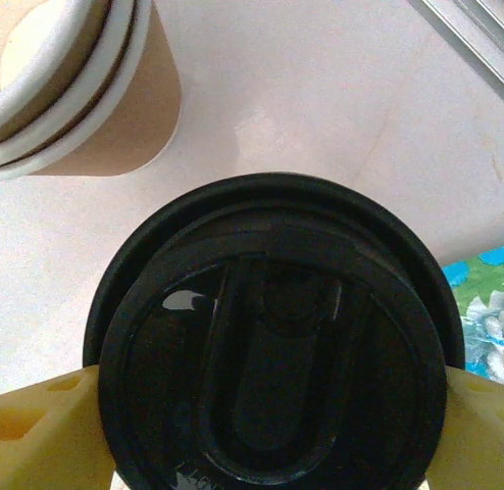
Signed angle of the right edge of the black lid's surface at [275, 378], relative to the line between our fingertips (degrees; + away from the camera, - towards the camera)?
-2

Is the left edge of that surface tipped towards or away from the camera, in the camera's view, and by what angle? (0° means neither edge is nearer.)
2° away from the camera

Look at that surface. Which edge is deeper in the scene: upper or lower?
the lower edge

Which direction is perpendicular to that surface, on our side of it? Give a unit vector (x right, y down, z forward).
(-0.08, 0.15, -0.99)

